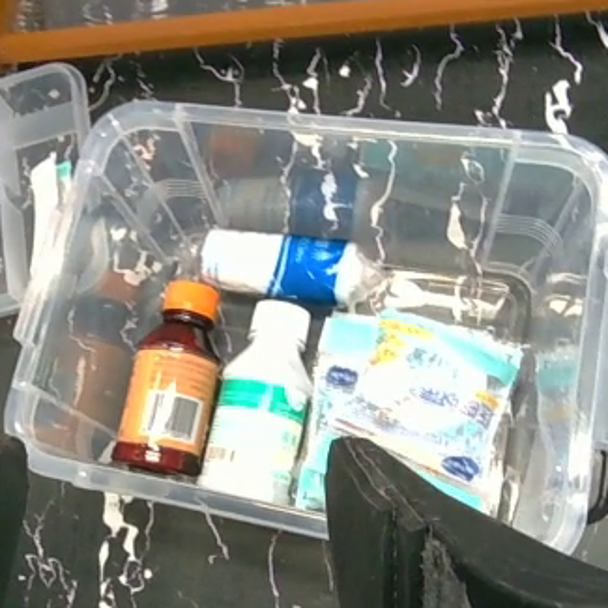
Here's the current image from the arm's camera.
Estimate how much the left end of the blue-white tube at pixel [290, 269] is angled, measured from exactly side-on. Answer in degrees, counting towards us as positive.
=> -12
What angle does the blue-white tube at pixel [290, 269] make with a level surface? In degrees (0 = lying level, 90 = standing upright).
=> 1 deg.
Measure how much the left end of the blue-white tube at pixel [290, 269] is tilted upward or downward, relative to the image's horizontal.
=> 9 deg upward.
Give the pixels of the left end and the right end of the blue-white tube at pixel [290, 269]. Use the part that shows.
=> [200, 255] and [381, 283]
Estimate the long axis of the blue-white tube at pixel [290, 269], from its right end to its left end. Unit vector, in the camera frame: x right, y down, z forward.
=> [-0.97, -0.16, 0.18]
